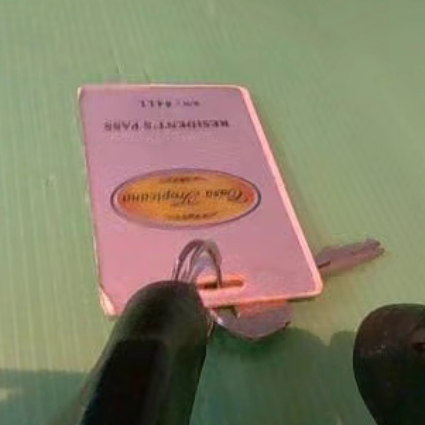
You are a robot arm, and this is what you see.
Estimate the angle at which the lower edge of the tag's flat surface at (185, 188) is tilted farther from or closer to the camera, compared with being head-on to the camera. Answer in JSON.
{"direction": "closer", "degrees": 46}

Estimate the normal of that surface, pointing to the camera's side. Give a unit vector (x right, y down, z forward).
[0.13, -0.68, -0.72]

